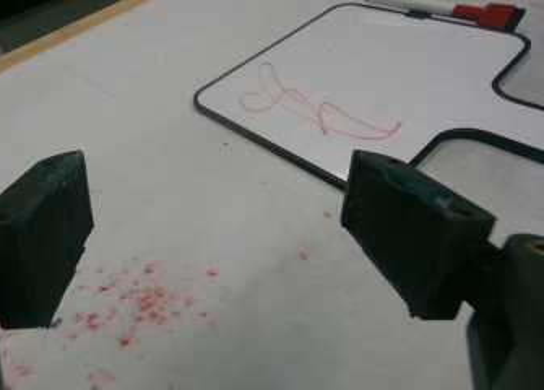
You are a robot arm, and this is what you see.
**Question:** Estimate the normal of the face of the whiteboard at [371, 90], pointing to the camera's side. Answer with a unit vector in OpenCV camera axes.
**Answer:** [-0.01, -0.66, -0.75]

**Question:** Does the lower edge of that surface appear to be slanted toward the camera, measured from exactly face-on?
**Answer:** Yes.

